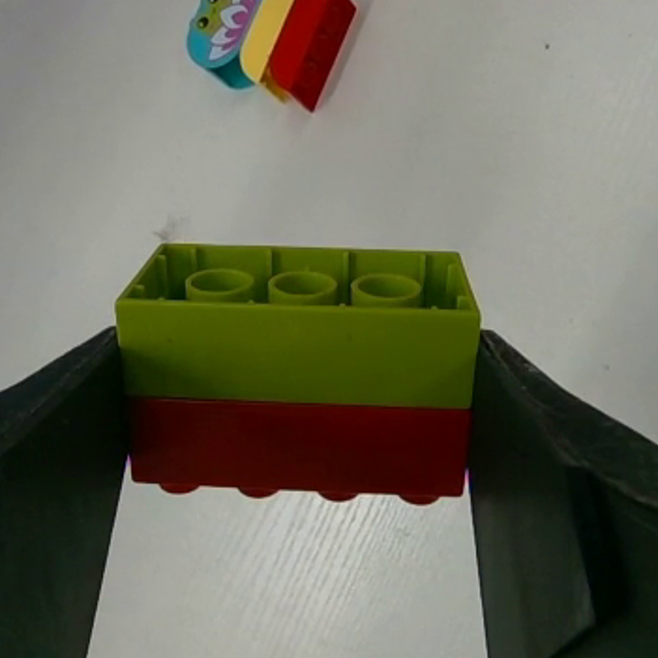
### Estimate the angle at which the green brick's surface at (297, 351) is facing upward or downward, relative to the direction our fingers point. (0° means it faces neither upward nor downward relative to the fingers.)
Upward by 31°.

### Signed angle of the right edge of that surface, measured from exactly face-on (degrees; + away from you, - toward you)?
-6

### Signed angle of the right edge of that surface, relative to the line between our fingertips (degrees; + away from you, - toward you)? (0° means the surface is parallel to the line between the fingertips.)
-4

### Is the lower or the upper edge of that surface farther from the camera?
The lower edge.

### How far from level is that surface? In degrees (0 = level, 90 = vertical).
35°.

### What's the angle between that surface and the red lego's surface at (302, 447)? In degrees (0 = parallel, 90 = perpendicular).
2°.

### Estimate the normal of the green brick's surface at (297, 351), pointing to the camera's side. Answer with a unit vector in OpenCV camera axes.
x=-0.05, y=0.41, z=-0.91

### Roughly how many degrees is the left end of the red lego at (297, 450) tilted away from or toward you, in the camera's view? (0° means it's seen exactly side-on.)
Away from me by 6°.

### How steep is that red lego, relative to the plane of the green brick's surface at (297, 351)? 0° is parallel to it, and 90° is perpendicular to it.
1°.

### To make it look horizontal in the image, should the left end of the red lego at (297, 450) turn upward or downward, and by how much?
Turn it downward by 2°.

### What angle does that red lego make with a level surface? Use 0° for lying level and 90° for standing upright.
19°.

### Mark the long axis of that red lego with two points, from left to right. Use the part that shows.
(124, 444) and (469, 456)

